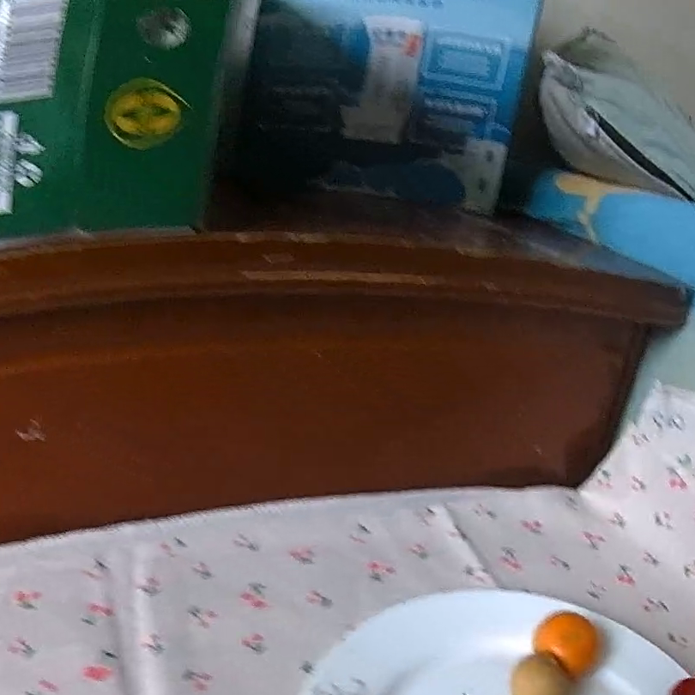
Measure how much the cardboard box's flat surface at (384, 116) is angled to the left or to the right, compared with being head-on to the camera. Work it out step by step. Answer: Normal (right, down, forward): (-0.16, 0.30, -0.94)
Result: To the left by 7°.
